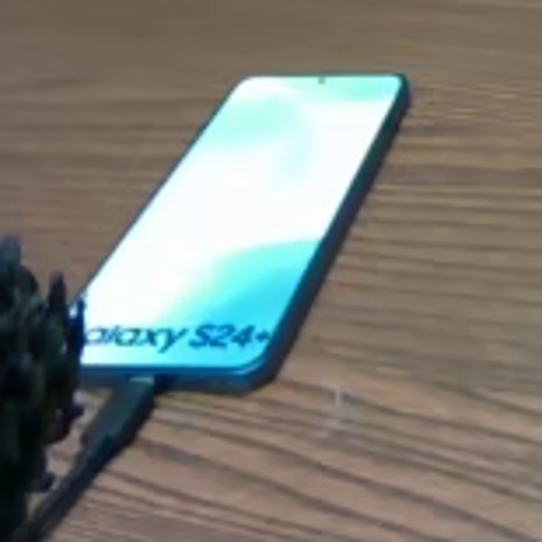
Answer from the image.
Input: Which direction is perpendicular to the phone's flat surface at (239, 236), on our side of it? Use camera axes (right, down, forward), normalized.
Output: (-0.26, -0.75, -0.61)
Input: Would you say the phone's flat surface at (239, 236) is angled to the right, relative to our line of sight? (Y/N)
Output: N
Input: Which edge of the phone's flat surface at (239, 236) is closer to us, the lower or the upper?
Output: The lower edge.
